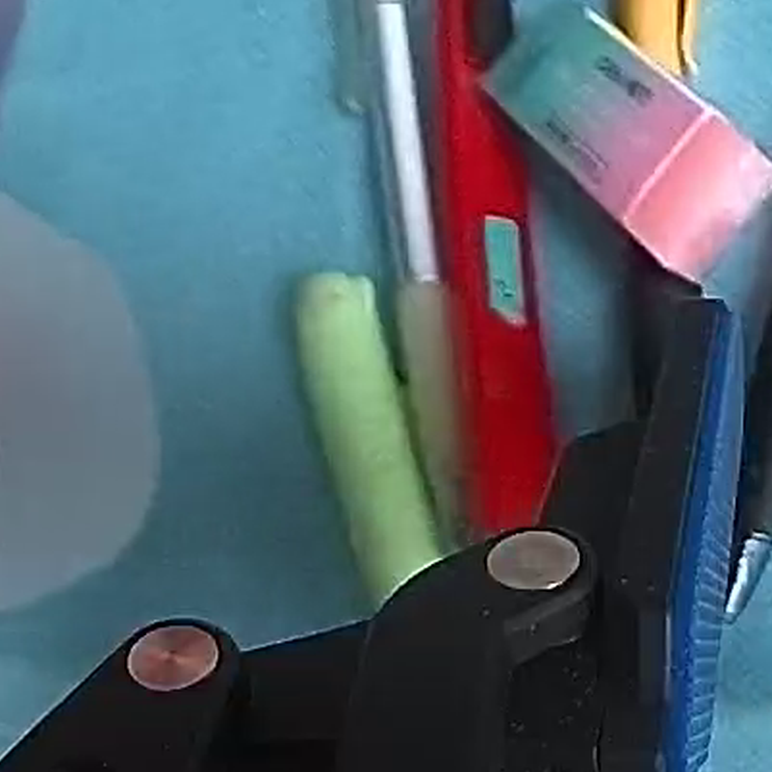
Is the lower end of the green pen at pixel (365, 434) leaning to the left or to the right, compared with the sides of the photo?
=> to the right
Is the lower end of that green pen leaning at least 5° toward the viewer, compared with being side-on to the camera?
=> yes
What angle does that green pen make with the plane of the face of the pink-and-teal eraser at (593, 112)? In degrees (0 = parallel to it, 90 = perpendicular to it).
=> 4°
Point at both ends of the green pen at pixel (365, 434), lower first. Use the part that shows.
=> (413, 596) and (324, 270)
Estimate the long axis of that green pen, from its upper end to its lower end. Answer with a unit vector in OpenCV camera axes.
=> [0.23, 0.89, -0.40]
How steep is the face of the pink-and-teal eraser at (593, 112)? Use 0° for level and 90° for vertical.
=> 16°
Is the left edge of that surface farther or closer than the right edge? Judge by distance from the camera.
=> farther
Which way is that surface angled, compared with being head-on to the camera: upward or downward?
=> upward
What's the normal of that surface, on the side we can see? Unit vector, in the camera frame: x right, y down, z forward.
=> [-0.72, -0.21, -0.67]
